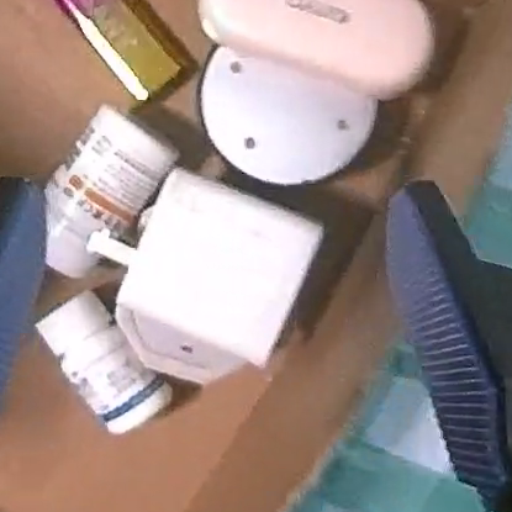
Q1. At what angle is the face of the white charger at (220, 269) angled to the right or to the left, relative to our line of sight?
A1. To the left by 7°.

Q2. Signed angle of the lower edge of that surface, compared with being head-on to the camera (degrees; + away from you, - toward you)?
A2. 8

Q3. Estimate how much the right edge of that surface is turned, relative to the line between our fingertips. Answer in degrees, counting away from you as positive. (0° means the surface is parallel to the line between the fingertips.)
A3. -8

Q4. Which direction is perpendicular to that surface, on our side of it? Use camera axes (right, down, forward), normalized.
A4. x=-0.08, y=0.12, z=-0.99

